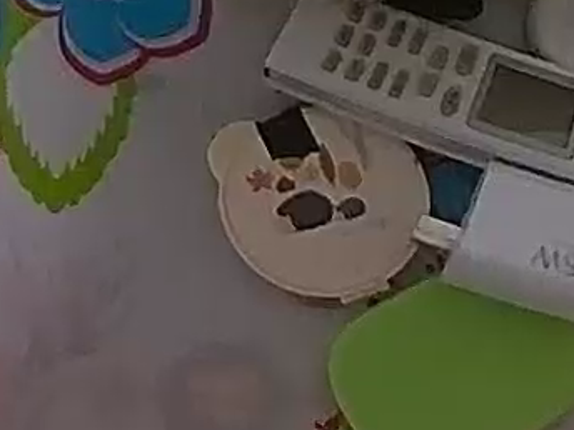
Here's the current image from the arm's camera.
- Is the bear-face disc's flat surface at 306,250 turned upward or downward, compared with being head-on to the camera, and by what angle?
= Upward by 4°.
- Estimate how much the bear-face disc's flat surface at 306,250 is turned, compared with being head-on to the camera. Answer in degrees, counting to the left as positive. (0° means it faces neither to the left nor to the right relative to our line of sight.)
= 2
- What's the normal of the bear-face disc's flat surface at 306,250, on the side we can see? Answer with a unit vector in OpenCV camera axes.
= [-0.05, -0.10, -0.99]
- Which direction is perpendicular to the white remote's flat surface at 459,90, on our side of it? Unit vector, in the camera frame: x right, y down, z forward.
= [0.11, -0.34, -0.94]
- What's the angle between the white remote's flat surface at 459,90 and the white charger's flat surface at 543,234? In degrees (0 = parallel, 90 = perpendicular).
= 3°.
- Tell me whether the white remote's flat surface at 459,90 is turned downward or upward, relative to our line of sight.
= Upward.
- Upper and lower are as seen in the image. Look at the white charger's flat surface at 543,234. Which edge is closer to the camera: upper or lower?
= The lower edge.
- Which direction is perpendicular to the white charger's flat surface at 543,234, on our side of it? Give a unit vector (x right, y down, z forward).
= [0.05, -0.33, -0.94]
